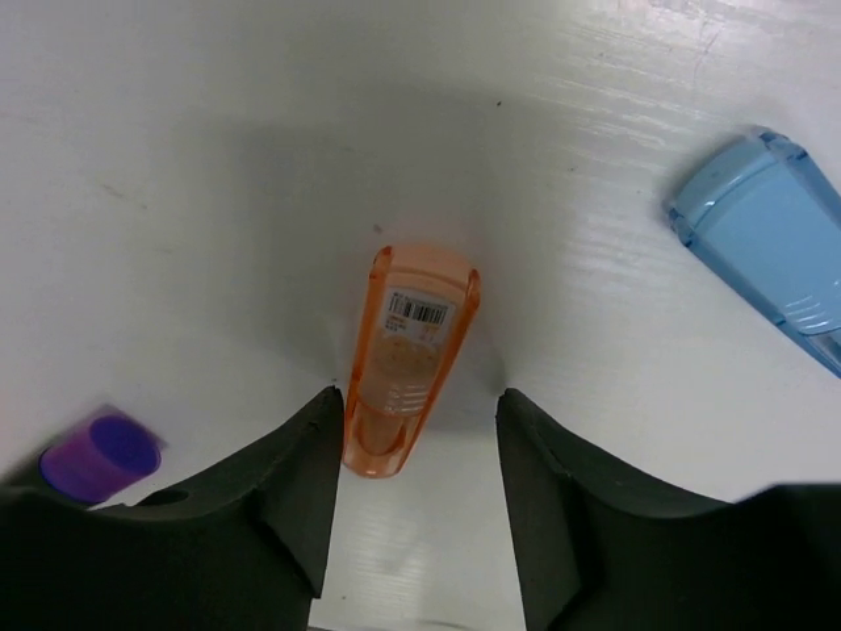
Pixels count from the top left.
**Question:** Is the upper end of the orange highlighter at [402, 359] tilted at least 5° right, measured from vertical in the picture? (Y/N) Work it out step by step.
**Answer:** Ends: upper [438, 247]; lower [364, 476]
Result: Y

